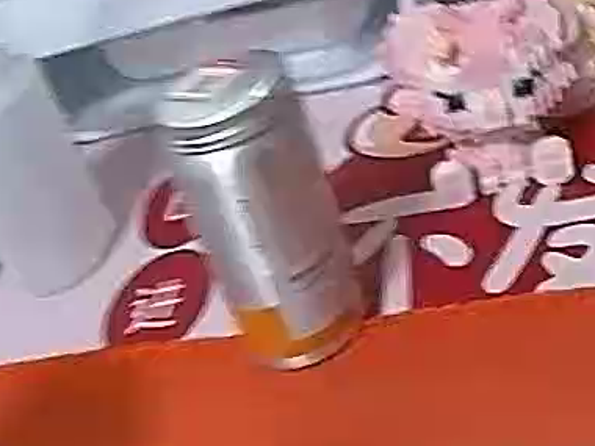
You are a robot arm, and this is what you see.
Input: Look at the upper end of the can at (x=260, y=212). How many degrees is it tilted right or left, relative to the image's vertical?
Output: left by 22°
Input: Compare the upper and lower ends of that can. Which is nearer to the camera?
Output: the upper end
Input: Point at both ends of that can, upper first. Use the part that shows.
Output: (x=203, y=64) and (x=325, y=358)
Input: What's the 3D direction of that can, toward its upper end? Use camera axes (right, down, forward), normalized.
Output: (-0.35, -0.80, -0.49)
